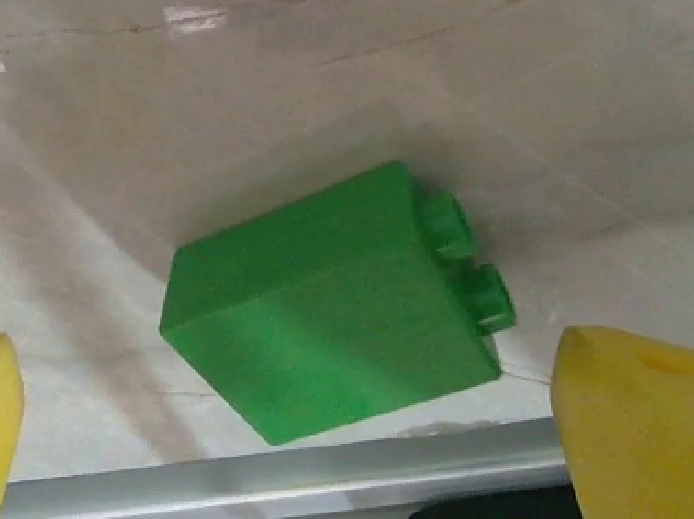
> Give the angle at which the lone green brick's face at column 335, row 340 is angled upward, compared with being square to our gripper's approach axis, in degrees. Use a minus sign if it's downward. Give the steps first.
Normal (right, down, forward): (0.02, 0.68, -0.74)
Fingers: (-0.08, -0.63, 0.77)
Result: -4
